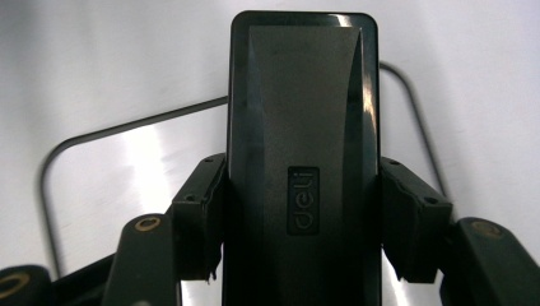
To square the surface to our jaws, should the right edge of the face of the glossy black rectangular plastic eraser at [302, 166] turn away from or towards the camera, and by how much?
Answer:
turn it away from the camera by 2 deg
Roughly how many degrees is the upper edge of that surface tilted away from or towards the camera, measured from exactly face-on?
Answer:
away from the camera by 2 deg
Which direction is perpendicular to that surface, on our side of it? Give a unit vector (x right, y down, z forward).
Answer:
(-0.03, -0.09, -1.00)
